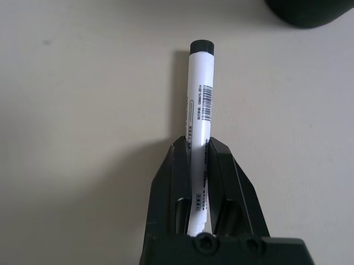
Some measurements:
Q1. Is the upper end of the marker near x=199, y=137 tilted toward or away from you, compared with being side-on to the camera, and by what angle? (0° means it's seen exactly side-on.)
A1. away from me by 1 degree

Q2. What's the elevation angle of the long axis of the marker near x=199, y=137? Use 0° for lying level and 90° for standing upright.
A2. 3 degrees

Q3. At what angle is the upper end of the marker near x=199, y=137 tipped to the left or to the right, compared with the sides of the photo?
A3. 0 degrees

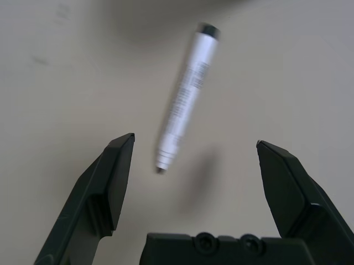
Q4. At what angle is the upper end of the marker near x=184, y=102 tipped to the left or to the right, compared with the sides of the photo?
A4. to the right by 20 degrees

